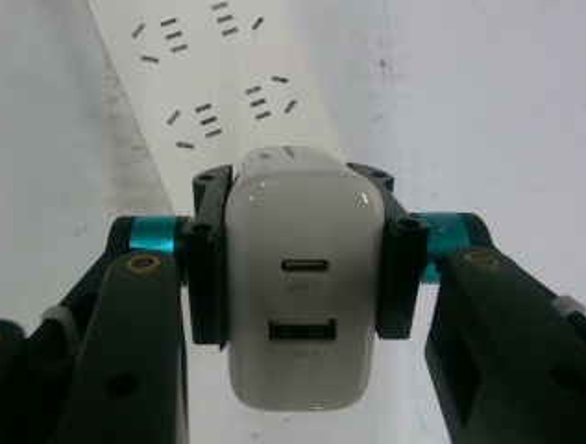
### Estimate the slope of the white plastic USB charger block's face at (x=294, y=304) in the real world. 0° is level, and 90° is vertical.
20 degrees.

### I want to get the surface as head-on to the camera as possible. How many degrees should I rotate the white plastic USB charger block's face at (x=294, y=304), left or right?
Turn it left by 6 degrees.

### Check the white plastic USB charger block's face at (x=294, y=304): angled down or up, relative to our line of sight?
Down.

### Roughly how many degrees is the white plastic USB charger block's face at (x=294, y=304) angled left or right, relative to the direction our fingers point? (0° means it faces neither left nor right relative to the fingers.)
0 degrees.

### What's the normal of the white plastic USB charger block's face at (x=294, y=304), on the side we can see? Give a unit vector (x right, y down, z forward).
[0.09, 0.30, -0.95]

